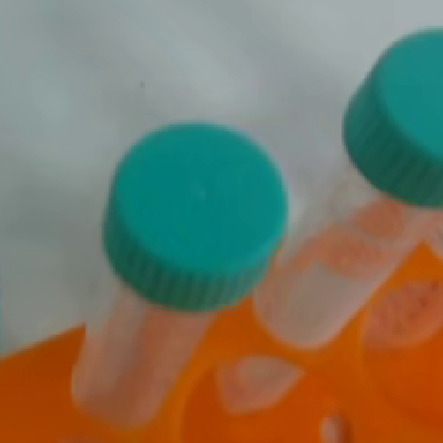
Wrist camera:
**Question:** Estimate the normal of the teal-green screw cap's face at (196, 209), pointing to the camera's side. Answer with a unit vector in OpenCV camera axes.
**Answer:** x=0.18, y=-0.44, z=-0.88

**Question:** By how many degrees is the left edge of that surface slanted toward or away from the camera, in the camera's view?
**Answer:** Toward by 10°.

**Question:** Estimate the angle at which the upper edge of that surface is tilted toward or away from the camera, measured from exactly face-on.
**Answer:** Away by 27°.

